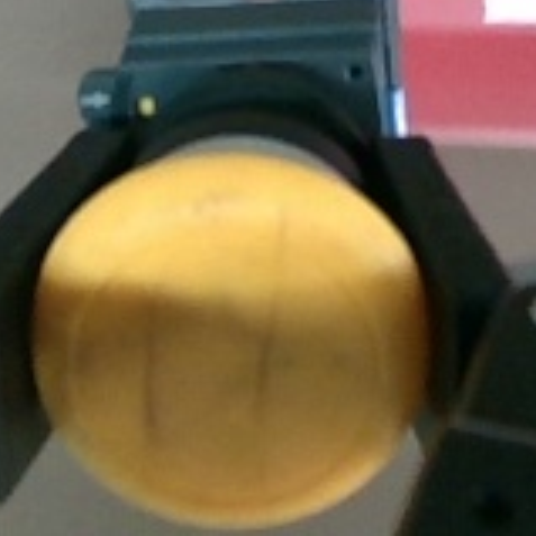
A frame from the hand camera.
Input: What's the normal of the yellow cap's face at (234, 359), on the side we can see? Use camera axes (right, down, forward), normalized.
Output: (-0.04, 0.45, -0.89)
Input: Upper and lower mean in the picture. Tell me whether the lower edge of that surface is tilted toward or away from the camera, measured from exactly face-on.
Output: Away.
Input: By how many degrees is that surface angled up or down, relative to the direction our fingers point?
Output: 2° up.
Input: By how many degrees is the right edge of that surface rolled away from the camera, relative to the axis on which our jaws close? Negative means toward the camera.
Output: 0
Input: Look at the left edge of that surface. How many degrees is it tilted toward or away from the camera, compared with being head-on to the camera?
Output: 4° away.
